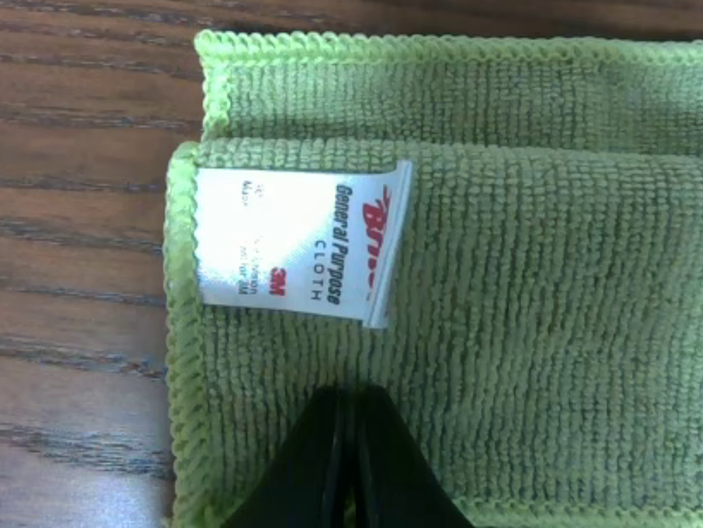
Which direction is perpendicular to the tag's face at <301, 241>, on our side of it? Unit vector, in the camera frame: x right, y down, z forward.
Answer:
(-0.08, 0.25, -0.97)
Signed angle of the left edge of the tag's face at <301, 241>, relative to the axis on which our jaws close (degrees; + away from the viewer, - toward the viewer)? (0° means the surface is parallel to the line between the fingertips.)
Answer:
5
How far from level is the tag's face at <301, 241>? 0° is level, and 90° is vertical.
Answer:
16 deg
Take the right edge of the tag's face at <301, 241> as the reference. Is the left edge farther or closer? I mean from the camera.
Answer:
farther
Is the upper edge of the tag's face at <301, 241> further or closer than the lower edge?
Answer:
closer
